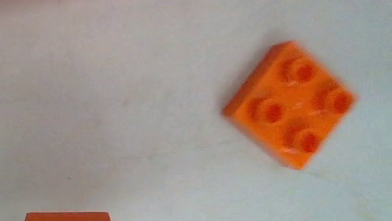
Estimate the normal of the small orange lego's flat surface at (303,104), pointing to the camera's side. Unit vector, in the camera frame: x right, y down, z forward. x=0.31, y=0.02, z=-0.95
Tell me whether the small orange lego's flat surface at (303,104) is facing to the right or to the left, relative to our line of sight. Right.
